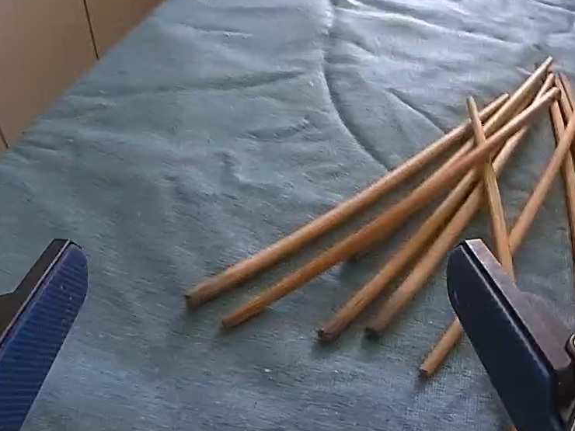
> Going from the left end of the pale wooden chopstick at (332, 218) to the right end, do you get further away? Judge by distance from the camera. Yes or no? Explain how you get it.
Ends: right (470, 125); left (187, 302)
Axis, left to right (right, down, forward): (0.80, -0.46, 0.39)
Result: yes
